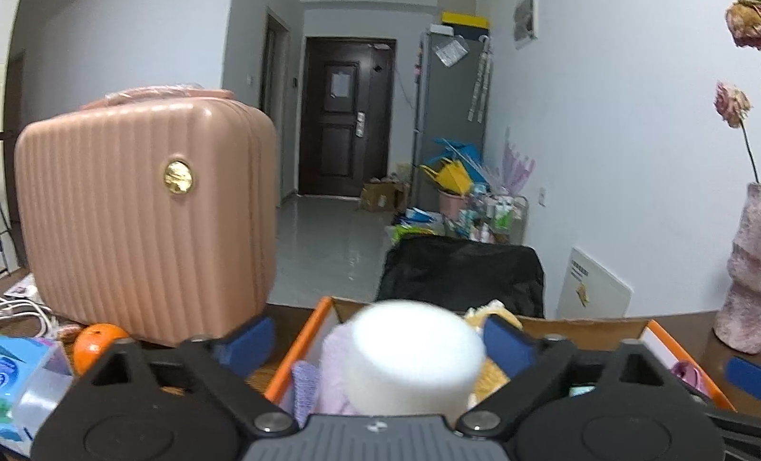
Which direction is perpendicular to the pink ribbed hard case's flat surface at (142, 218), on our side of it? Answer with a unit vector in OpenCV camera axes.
(0.02, 0.28, -0.96)
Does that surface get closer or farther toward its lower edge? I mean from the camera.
farther
